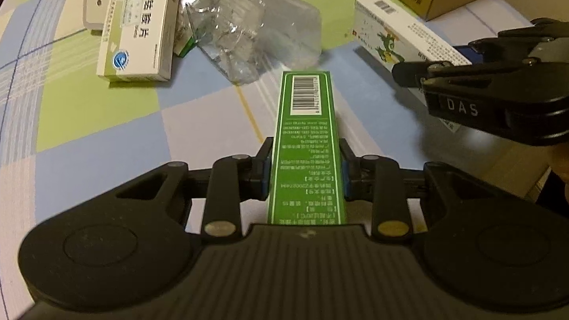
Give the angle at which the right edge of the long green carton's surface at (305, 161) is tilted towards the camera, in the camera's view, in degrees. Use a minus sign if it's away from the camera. 4
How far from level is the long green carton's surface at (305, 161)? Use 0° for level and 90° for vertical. 18°
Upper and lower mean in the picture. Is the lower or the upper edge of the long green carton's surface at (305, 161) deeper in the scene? the upper edge
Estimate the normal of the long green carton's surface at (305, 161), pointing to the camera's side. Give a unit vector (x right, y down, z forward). x=-0.09, y=-0.64, z=-0.76
